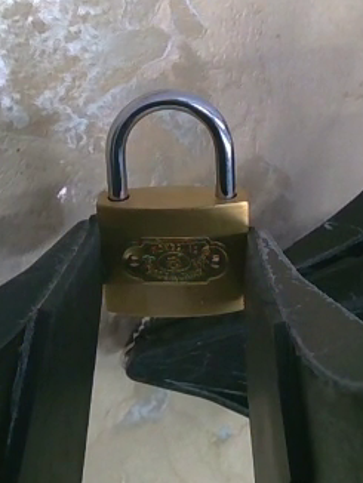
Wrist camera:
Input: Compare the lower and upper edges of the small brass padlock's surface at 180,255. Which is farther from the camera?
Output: the lower edge
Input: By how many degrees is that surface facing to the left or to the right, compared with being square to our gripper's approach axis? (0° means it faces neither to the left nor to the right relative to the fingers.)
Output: to the left by 2°
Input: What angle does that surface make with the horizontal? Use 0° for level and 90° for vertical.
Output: 44°
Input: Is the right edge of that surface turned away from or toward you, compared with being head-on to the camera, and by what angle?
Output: toward me by 4°
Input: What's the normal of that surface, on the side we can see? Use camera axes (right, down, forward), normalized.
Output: x=-0.05, y=0.51, z=-0.86
